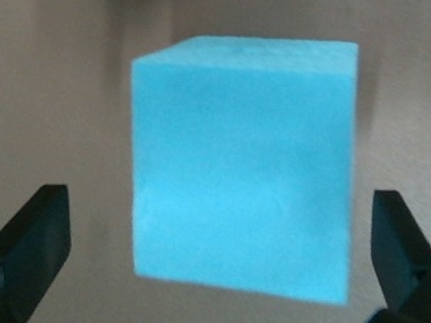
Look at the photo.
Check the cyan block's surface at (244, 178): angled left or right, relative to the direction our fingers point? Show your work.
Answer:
Normal (right, down, forward): x=-0.26, y=0.35, z=-0.90
Fingers: x=0.07, y=-0.34, z=0.94
Result: left
